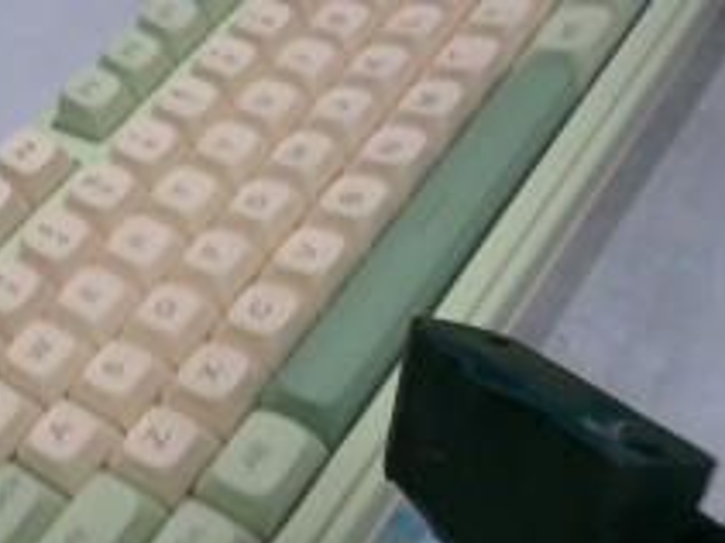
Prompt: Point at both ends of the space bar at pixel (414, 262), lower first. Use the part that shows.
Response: (297, 428) and (558, 60)

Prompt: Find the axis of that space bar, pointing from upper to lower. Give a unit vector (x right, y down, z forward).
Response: x=-0.45, y=0.66, z=-0.60

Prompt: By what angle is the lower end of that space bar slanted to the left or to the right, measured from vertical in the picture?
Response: Left by 35 degrees.

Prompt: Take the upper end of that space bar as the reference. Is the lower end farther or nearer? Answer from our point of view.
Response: Nearer.

